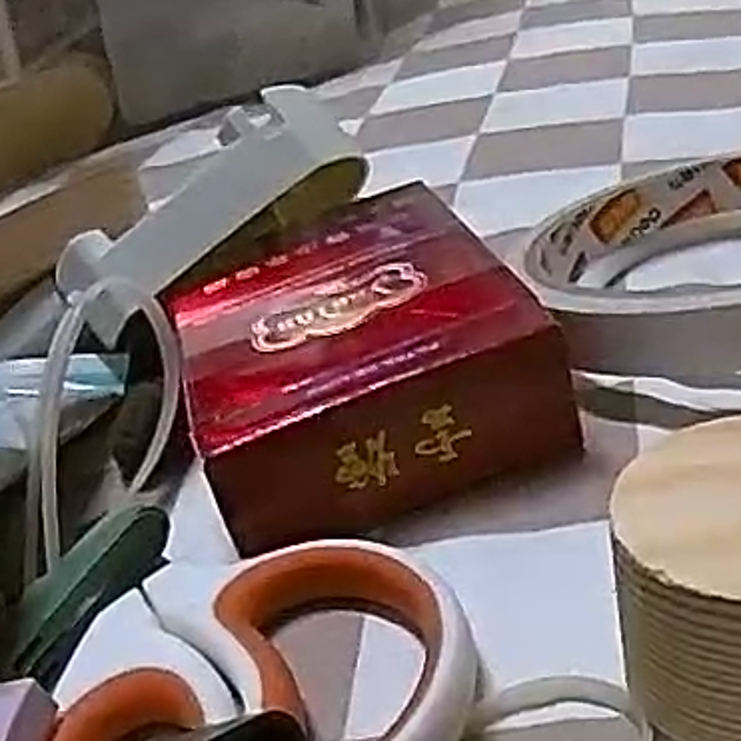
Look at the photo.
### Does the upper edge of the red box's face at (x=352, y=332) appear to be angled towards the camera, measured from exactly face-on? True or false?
false

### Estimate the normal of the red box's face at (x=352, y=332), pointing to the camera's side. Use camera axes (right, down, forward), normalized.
(-0.28, -0.85, -0.45)

